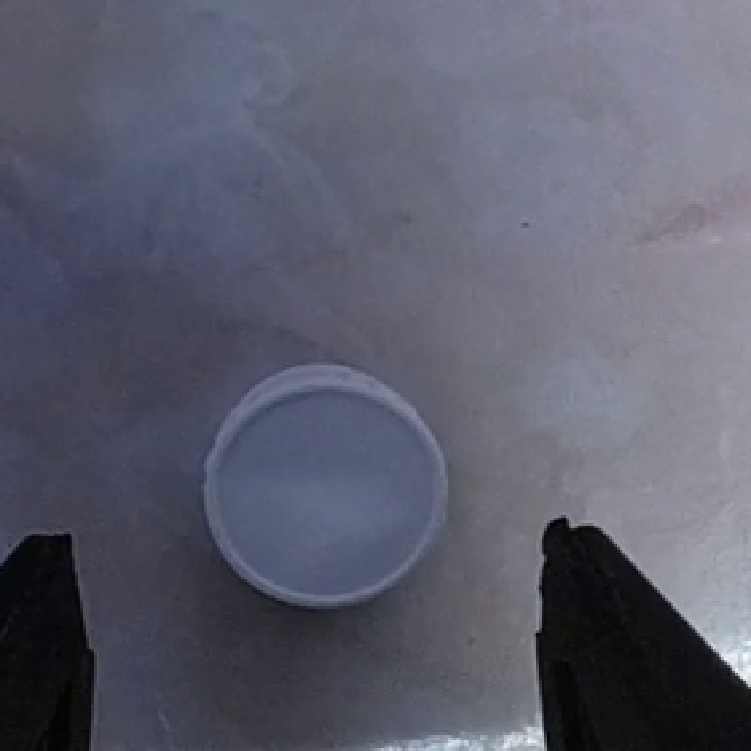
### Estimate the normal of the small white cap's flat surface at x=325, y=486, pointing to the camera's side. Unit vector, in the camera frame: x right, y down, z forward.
(0.07, 0.14, -0.99)

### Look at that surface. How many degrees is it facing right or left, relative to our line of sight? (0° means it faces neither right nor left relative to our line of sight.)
Right by 1°

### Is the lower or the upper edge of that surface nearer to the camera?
Upper

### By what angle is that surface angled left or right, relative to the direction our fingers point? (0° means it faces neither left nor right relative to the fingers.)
0°

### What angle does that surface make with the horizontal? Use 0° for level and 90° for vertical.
2°

